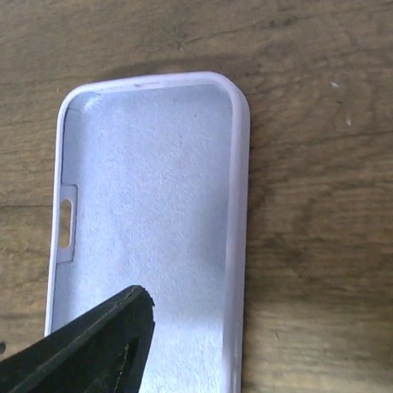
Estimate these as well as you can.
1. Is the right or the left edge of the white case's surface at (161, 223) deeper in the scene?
left
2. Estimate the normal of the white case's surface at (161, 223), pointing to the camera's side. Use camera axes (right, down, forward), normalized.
[-0.51, -0.02, -0.86]
